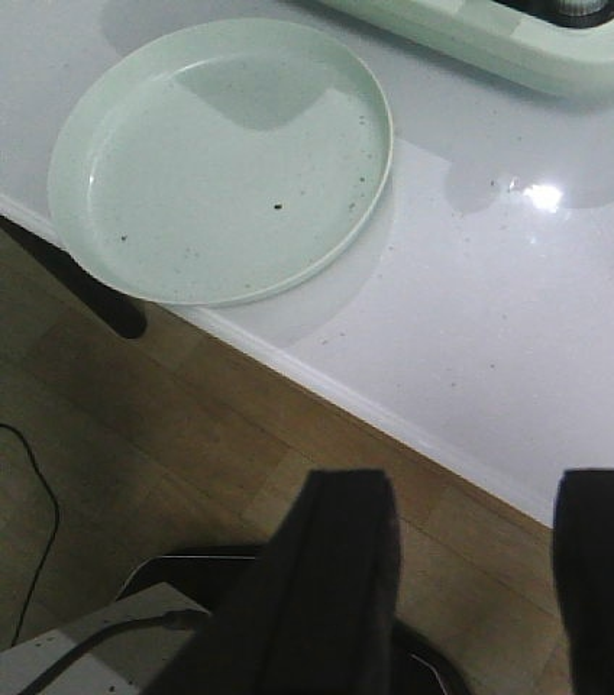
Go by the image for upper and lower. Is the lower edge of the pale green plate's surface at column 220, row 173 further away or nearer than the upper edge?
nearer
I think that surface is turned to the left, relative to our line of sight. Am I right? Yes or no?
yes
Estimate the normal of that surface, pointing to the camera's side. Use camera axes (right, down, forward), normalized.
[-0.26, -0.38, -0.89]
